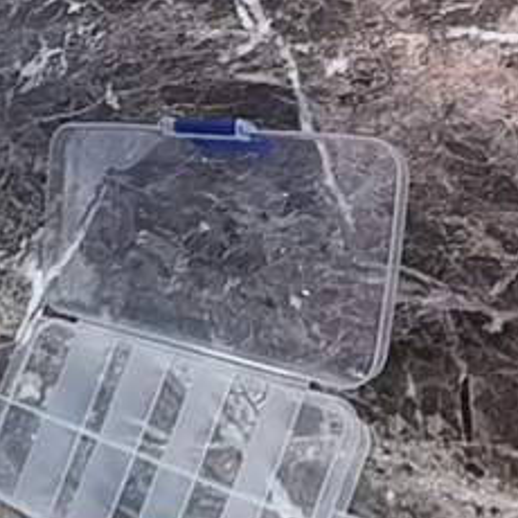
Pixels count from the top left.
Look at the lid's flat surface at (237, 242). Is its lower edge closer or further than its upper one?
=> closer
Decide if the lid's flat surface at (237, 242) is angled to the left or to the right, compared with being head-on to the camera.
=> to the left
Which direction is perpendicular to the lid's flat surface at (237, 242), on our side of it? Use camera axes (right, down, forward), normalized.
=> x=-0.46, y=-0.37, z=-0.81
